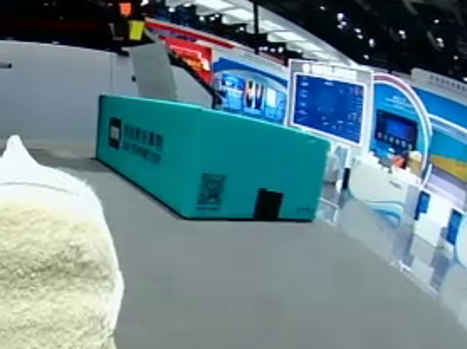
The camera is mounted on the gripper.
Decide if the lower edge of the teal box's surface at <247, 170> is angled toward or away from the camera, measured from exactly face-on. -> away from the camera
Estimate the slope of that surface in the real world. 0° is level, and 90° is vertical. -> 90°
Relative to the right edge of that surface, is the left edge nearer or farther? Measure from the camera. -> nearer
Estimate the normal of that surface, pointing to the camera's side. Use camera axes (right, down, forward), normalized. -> (0.63, 0.25, -0.73)
